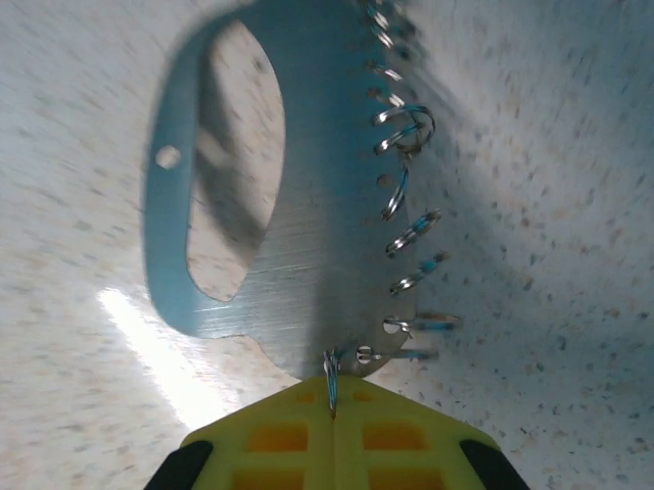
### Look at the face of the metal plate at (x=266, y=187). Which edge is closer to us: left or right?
right

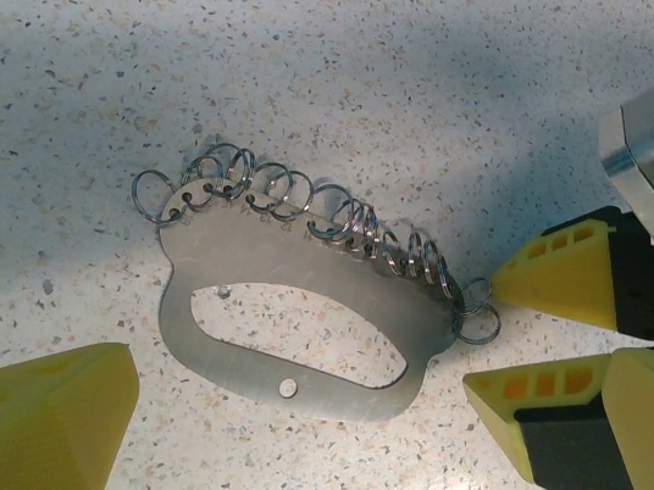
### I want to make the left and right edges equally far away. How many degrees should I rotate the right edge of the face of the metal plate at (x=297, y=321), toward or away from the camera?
turn it 15 degrees toward the camera

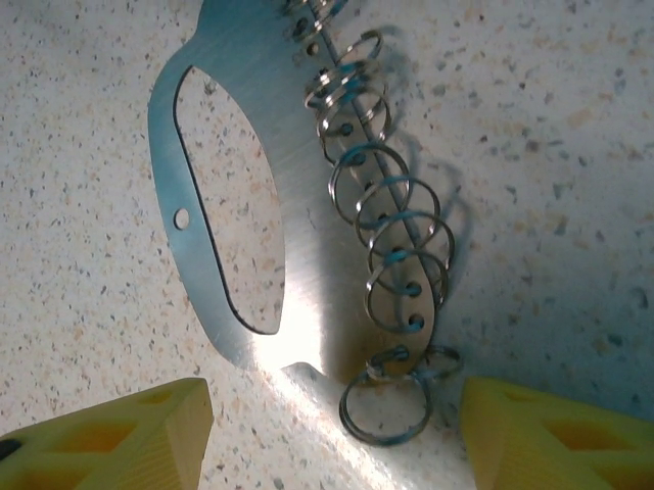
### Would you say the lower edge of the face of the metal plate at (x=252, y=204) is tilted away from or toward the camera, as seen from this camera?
toward

